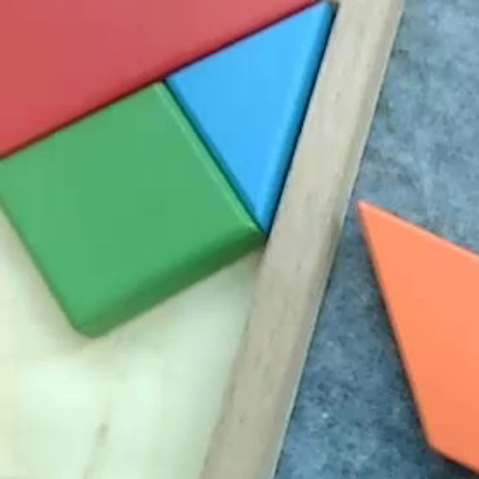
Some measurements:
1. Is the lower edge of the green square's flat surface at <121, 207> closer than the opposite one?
yes
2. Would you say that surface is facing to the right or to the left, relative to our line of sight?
to the left
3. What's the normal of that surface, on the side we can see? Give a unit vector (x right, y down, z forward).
(-0.30, -0.35, -0.89)
